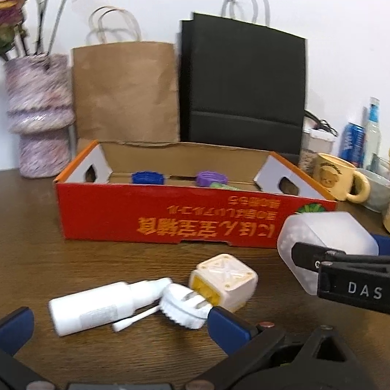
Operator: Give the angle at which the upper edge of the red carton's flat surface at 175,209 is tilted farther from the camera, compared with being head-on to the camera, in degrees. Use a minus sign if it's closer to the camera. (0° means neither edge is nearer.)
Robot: -28
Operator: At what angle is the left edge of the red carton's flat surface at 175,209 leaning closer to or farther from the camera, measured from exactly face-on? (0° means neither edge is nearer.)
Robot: closer by 4 degrees
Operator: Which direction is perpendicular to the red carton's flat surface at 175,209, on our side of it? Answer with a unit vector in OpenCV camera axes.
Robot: x=0.13, y=0.42, z=-0.90
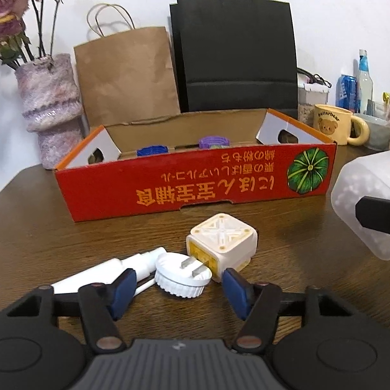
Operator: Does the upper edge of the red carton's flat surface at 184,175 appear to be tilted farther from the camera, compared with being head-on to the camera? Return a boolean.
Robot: false
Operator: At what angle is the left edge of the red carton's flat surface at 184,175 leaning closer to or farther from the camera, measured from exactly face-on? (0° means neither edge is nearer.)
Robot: closer by 5 degrees
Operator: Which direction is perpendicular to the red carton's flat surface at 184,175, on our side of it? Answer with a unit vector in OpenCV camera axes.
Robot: x=0.11, y=0.52, z=-0.85
